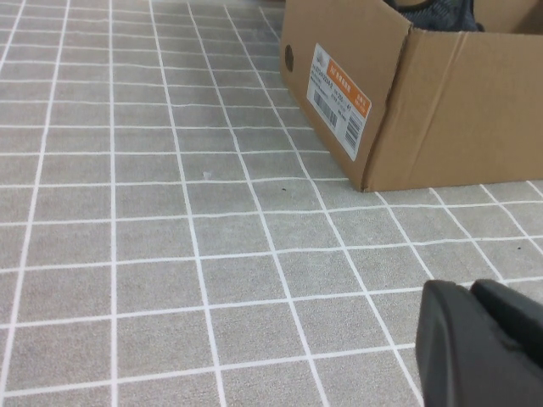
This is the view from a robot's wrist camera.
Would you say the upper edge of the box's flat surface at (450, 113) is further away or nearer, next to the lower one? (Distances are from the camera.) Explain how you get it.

Normal (right, down, forward): [0.29, 0.66, -0.69]
Result: nearer

